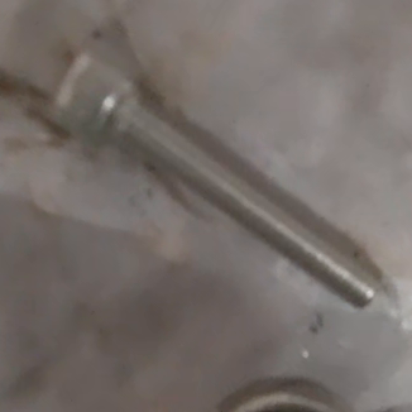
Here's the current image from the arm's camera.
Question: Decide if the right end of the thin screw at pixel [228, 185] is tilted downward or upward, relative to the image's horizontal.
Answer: Downward

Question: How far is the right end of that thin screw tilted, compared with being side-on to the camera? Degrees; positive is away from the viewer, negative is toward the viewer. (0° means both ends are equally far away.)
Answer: 8

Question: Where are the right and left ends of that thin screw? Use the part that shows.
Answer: [380, 292] and [67, 71]

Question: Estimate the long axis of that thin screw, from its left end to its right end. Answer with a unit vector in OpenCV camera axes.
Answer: (0.83, 0.54, 0.12)

